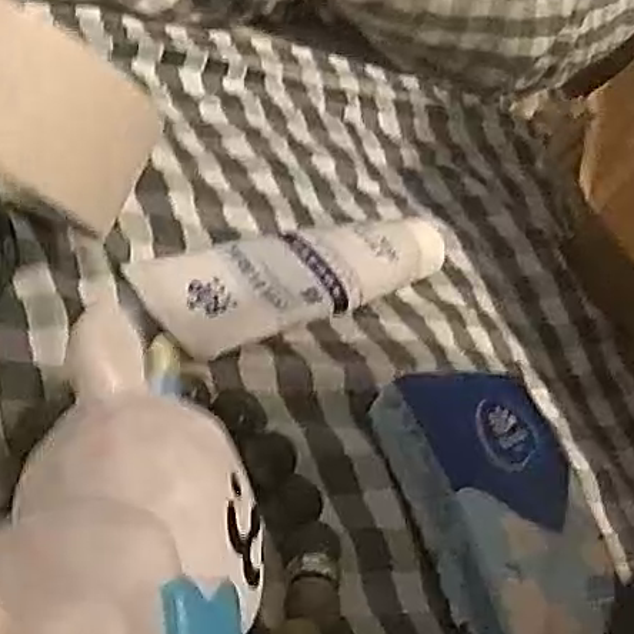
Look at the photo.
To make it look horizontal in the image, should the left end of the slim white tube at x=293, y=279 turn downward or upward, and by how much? turn it up by 17 degrees
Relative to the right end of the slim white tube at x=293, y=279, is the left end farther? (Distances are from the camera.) no
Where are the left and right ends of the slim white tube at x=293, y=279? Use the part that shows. x=140, y=326 and x=444, y=235
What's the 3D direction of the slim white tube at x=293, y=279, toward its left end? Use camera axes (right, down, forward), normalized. (-0.71, 0.24, -0.67)
